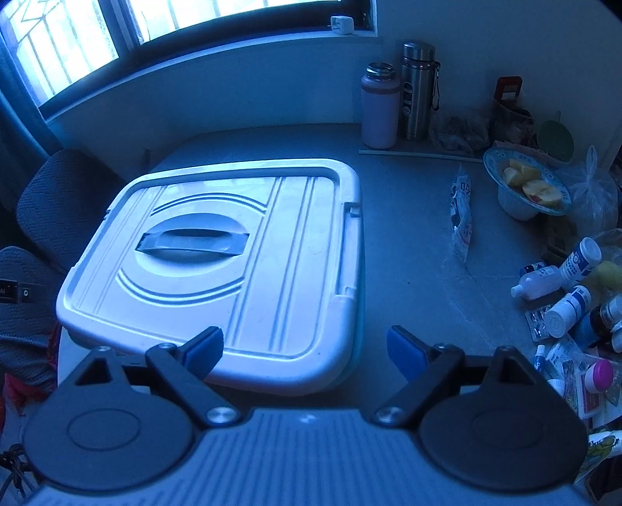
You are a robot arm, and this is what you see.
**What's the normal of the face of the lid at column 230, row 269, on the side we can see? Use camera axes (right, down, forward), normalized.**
[-0.11, -0.59, -0.80]

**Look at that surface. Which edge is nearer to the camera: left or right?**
Right

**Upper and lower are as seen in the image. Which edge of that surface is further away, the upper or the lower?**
Upper

